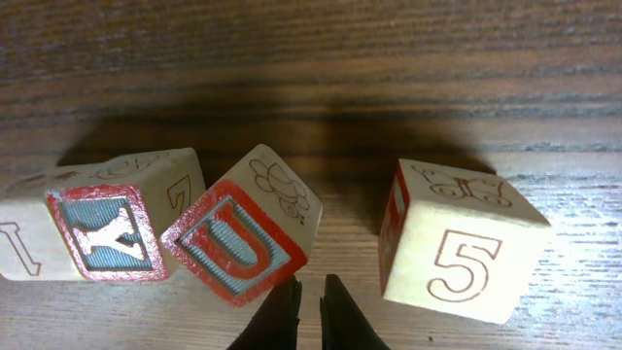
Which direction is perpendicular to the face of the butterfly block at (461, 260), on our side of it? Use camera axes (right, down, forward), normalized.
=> (-0.10, 0.27, -0.96)
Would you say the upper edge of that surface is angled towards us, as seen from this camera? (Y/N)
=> Y
